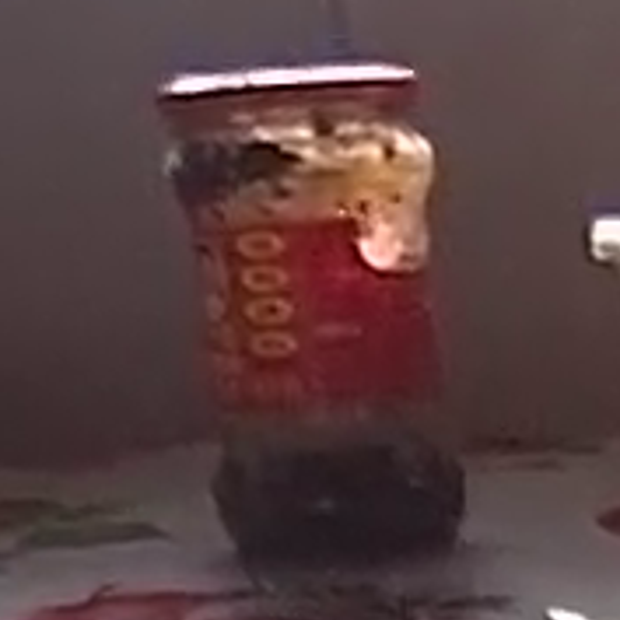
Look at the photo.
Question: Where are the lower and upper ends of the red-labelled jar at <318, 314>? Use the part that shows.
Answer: <345, 563> and <286, 68>

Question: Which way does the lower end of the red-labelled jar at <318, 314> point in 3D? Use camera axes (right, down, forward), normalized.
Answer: (0.08, 0.99, 0.09)

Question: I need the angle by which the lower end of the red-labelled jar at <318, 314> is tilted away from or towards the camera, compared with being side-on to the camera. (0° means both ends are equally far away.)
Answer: 6 degrees away

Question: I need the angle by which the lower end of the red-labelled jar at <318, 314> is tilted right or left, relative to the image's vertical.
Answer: 7 degrees right

